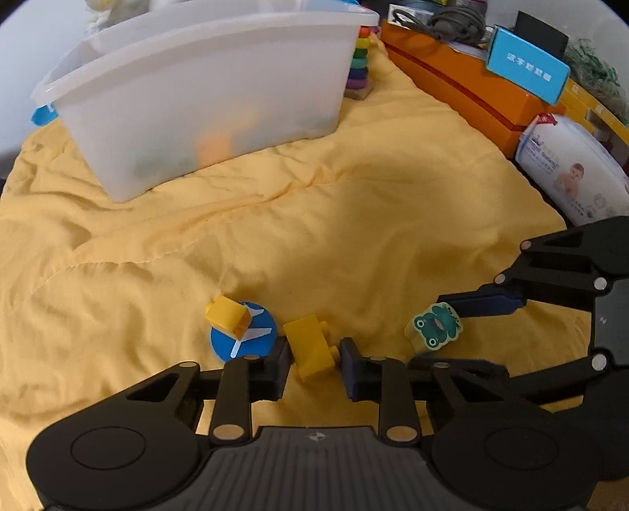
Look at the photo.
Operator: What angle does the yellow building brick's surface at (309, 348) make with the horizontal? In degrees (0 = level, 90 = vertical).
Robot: 6 degrees
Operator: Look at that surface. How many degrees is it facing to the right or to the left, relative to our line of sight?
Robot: Left by 3 degrees
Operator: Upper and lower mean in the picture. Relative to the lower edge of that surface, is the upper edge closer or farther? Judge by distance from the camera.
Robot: Farther
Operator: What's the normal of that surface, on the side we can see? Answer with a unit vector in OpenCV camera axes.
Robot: x=-0.04, y=-0.51, z=-0.86
